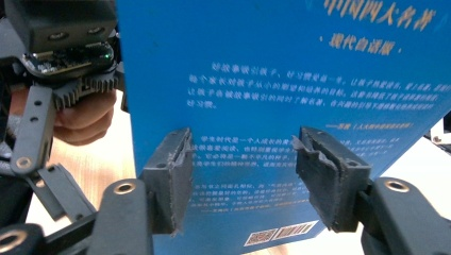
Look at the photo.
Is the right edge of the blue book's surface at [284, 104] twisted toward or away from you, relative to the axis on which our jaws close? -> away from me
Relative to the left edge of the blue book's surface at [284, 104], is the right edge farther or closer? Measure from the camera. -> farther
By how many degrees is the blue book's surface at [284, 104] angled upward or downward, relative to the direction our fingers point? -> downward by 23°
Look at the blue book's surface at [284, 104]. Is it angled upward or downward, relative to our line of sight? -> downward
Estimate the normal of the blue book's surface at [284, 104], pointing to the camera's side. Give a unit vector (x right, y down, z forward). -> x=0.20, y=0.65, z=-0.74
